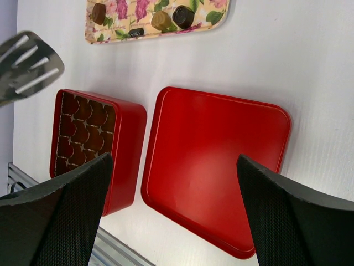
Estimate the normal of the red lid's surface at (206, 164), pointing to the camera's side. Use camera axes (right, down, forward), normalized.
[-0.59, 0.04, -0.81]
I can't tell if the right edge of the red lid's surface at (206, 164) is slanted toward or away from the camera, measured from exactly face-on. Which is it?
toward
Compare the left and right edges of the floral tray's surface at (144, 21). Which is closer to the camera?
right
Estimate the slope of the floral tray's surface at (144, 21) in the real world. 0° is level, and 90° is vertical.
2 deg
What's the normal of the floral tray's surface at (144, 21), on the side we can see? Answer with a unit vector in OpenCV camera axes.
[-0.59, 0.06, -0.81]
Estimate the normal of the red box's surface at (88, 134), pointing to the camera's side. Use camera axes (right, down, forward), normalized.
[-0.56, 0.04, -0.83]
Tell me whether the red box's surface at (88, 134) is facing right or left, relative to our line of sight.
left
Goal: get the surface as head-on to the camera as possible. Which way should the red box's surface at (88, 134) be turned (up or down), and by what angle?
turn it 5 deg up
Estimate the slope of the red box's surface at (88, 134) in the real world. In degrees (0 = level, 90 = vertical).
2 deg
